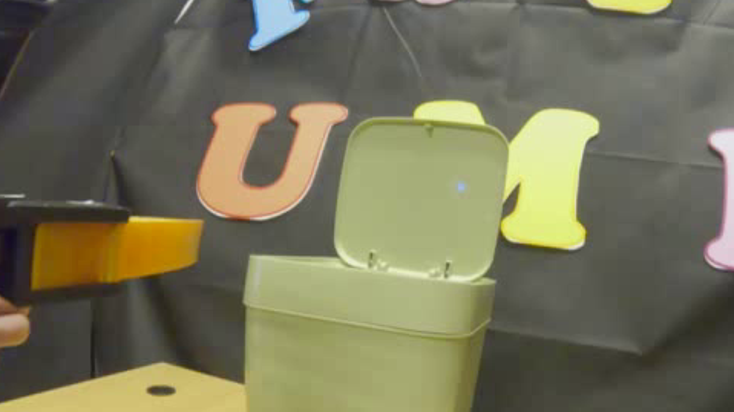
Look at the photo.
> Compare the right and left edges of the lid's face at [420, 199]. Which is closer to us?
The right edge.
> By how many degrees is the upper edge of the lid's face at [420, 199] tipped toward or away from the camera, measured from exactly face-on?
Away from the camera by 6 degrees.
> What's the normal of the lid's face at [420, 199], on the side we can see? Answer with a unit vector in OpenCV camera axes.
x=-0.35, y=-0.09, z=-0.93
